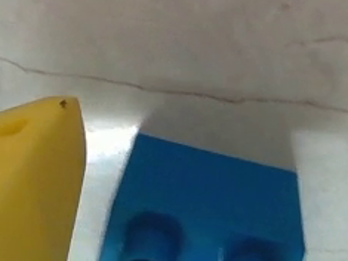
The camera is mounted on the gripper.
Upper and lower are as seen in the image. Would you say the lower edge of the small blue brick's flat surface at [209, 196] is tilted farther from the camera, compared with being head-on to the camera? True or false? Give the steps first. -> Normal (right, down, forward): (0.17, -0.76, -0.62)
Result: False
